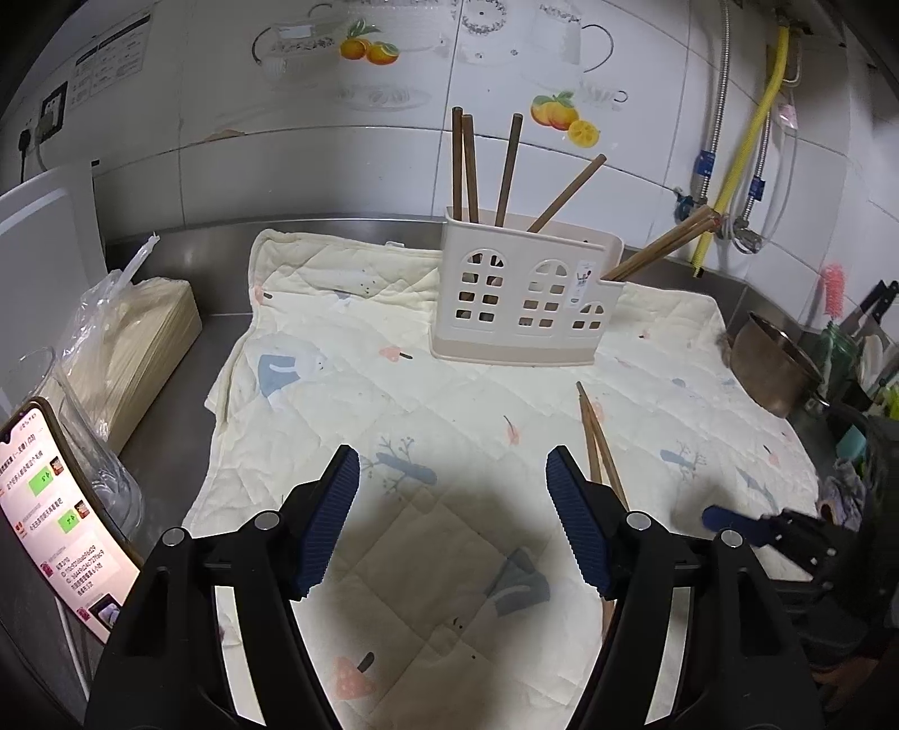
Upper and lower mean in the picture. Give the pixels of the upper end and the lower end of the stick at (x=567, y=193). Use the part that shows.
(x=604, y=155) and (x=530, y=233)

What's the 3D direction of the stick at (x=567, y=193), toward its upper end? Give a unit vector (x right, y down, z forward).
x=0.57, y=-0.58, z=-0.58

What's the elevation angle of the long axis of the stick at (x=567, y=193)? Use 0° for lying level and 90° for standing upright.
62°

